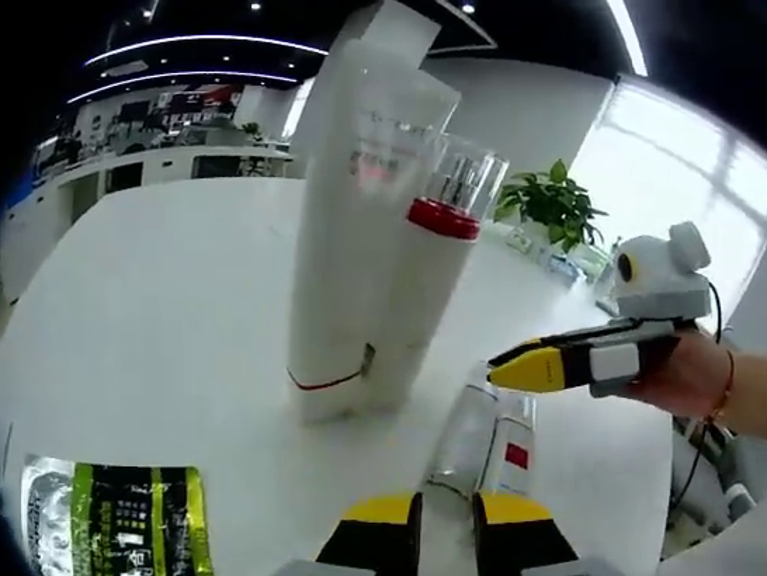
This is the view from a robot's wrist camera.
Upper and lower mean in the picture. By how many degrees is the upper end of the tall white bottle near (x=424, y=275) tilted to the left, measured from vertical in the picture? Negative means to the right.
-21

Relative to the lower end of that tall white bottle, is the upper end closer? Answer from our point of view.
Yes

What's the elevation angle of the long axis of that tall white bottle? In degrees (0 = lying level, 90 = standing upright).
85 degrees

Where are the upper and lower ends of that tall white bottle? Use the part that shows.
(x=478, y=144) and (x=377, y=410)

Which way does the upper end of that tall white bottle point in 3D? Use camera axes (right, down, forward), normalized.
(0.28, -0.90, -0.34)

